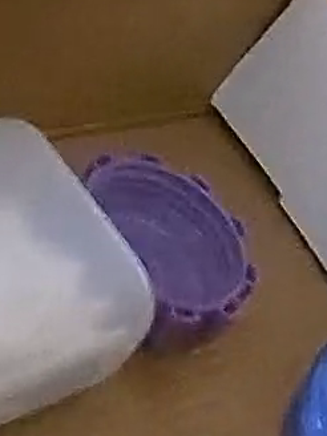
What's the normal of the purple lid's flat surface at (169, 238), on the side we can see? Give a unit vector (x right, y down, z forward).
x=0.44, y=-0.58, z=-0.69
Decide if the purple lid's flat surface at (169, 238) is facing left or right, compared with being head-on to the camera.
Right.
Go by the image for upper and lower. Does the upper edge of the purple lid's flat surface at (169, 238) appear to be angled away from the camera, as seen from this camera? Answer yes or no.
Yes.
